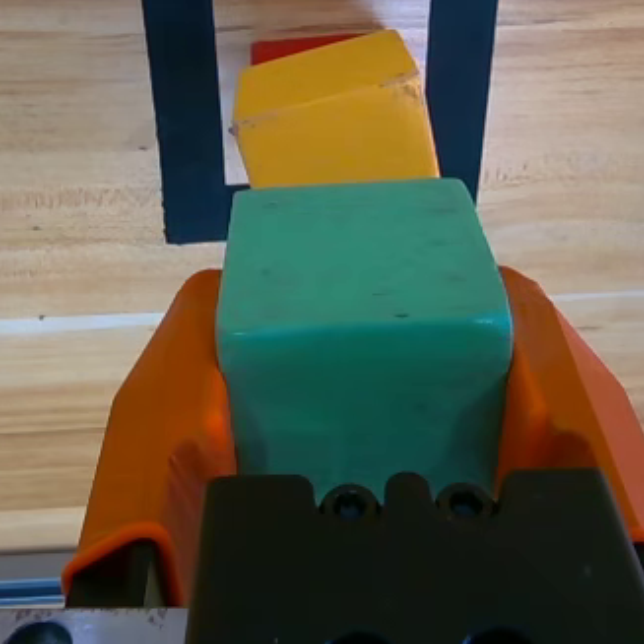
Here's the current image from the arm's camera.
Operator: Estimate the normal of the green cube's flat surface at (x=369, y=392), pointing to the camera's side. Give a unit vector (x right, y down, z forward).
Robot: (0.03, 0.64, -0.77)
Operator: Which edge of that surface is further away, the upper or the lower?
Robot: the lower edge
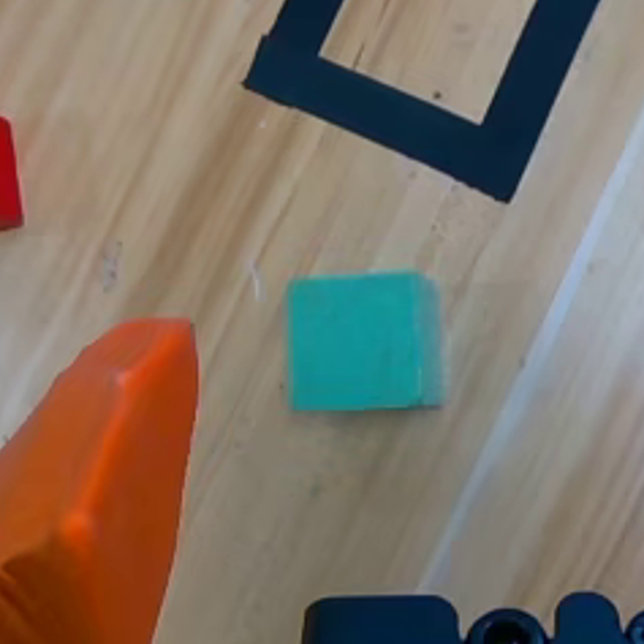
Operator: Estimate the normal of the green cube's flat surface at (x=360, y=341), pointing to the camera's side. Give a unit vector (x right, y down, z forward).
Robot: (-0.29, -0.06, -0.96)
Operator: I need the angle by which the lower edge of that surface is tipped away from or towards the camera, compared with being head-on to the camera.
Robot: towards the camera by 3 degrees
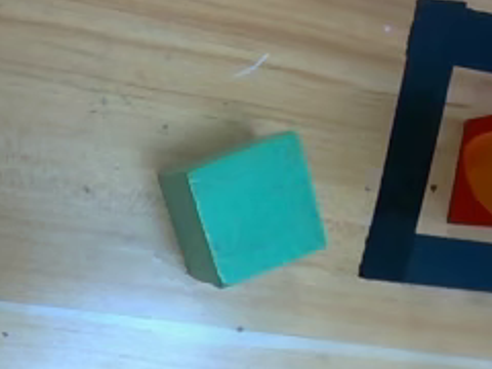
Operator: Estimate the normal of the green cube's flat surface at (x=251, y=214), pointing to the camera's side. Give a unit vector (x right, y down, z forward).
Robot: (0.32, -0.02, -0.95)
